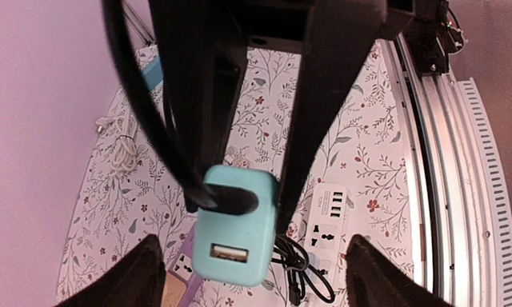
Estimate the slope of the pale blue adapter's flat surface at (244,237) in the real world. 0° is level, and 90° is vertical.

27°

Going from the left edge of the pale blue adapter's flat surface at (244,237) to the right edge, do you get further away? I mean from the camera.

No

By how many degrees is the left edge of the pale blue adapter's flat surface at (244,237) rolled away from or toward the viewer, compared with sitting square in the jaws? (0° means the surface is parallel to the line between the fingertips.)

6° away

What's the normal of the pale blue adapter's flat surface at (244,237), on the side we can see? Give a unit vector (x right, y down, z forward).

[-0.10, -0.02, -0.99]

